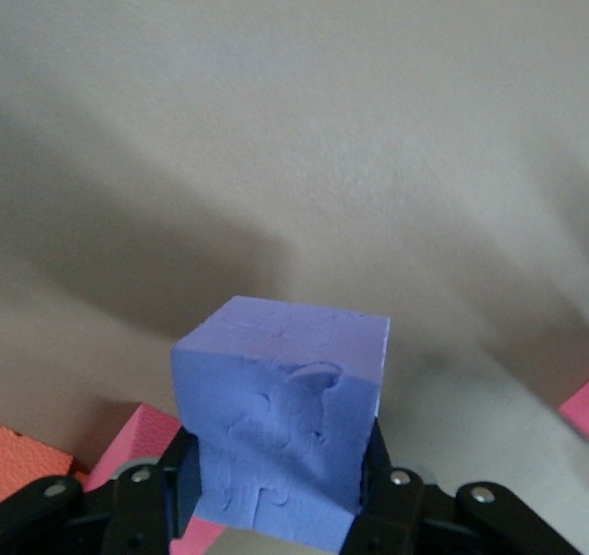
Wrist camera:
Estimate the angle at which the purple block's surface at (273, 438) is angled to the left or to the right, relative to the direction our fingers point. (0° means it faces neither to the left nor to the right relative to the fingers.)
11° left

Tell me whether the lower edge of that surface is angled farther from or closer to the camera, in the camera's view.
farther

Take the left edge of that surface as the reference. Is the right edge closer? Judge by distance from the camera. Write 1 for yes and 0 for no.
1

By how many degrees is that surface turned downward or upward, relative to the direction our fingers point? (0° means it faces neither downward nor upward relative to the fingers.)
13° down

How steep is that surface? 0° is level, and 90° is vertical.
22°

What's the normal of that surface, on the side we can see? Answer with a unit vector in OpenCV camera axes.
x=-0.22, y=0.29, z=-0.93

